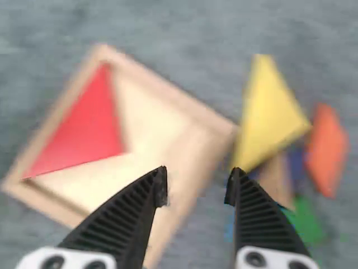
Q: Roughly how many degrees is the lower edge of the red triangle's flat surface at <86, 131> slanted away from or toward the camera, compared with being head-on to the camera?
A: 3° toward
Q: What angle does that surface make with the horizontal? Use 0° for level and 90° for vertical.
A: 0°
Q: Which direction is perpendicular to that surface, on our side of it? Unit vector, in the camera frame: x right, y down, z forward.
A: (0.09, -0.03, -1.00)
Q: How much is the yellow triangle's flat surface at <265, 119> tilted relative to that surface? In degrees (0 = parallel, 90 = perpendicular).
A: 6°
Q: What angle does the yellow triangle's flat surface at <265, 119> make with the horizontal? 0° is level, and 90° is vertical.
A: 5°
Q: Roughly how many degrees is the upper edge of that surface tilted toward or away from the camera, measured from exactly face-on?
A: 9° away
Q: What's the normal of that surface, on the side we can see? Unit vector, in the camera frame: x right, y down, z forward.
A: (0.00, -0.08, -1.00)
